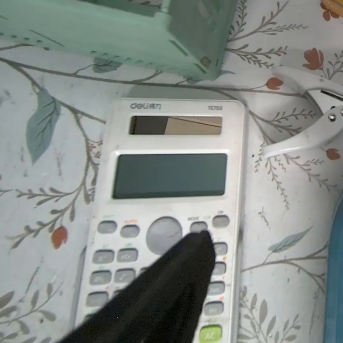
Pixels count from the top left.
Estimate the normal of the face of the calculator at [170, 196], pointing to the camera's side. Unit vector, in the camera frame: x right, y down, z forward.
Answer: [-0.33, 0.02, -0.94]
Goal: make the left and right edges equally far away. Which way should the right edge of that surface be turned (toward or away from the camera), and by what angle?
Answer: turn it 19 degrees away from the camera
